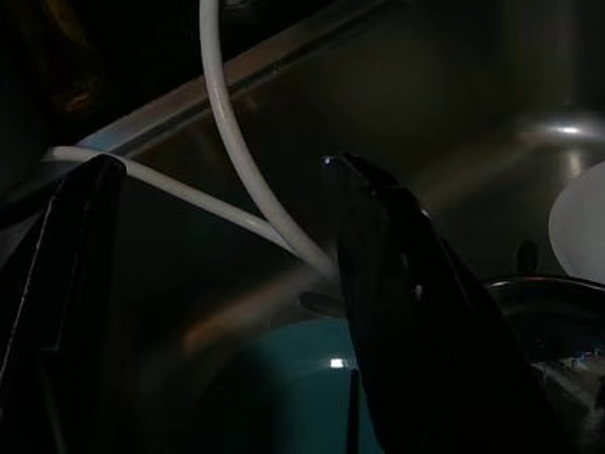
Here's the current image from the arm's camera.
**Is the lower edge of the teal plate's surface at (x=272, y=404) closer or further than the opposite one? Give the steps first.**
Normal (right, down, forward): [-0.18, -0.67, -0.72]
Result: closer

